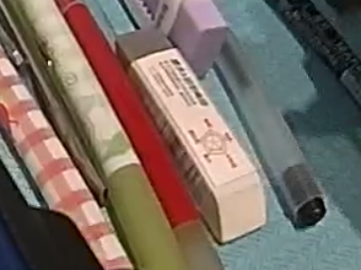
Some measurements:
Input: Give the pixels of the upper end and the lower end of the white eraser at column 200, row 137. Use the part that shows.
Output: column 145, row 42 and column 251, row 234
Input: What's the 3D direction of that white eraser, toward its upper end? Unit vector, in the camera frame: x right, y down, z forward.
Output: (-0.47, -0.79, 0.39)
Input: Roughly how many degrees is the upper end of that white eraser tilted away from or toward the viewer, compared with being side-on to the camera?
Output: Away by 22 degrees.
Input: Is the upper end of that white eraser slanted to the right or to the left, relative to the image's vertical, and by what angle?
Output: Left by 29 degrees.
